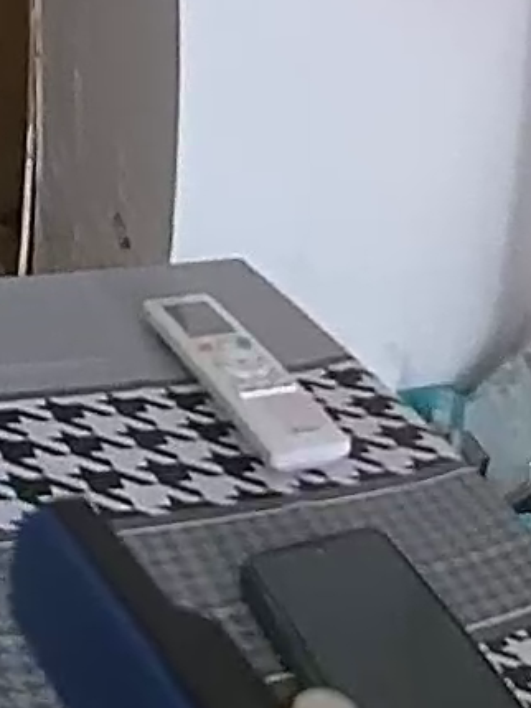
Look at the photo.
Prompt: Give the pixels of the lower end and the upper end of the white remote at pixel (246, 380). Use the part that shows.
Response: (329, 475) and (159, 286)

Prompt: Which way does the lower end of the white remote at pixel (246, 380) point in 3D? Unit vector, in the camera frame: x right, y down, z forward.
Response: (0.47, 0.43, -0.77)

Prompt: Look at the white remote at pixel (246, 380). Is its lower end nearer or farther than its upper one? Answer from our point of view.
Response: nearer

